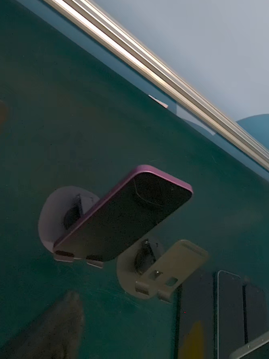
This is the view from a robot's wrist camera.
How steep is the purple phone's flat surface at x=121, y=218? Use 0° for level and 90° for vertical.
77 degrees
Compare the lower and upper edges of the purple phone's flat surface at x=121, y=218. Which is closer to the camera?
the upper edge
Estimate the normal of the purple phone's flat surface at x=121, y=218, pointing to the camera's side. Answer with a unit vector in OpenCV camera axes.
[0.02, 0.76, -0.64]
